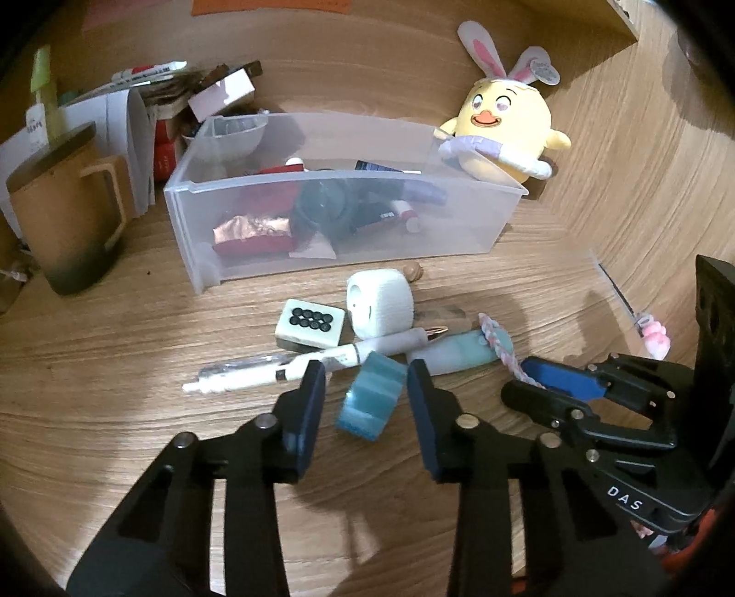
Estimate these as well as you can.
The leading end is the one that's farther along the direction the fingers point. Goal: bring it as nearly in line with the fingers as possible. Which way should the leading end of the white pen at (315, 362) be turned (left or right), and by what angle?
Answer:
Turn it 73 degrees left
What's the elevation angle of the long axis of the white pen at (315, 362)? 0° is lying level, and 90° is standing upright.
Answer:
6 degrees
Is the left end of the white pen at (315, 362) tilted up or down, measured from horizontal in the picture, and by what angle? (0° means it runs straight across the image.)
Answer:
13 degrees down
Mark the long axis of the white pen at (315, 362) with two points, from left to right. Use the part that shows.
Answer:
(182, 388) and (447, 328)
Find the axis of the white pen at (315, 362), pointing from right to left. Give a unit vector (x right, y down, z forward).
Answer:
(-0.95, 0.20, -0.25)
